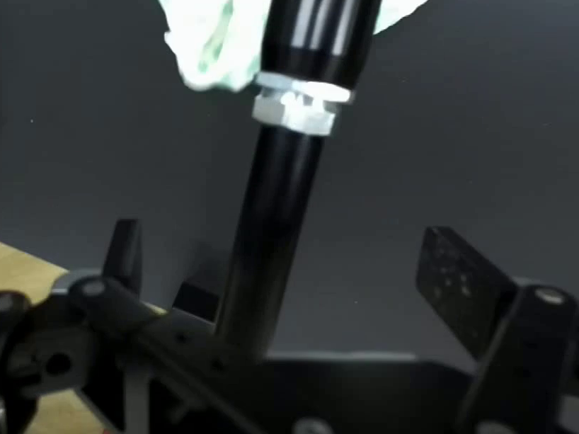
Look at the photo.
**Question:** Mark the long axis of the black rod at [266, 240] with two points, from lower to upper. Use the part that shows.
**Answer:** [238, 353] and [293, 130]

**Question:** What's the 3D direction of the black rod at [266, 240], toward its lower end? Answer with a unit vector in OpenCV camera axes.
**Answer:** [-0.24, 0.93, 0.29]

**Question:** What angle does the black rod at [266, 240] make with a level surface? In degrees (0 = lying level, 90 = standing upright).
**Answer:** 11°

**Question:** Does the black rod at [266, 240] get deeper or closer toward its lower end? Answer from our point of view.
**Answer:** deeper

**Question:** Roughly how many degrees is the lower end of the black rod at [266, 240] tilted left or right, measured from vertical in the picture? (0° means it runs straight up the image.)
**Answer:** 14° left

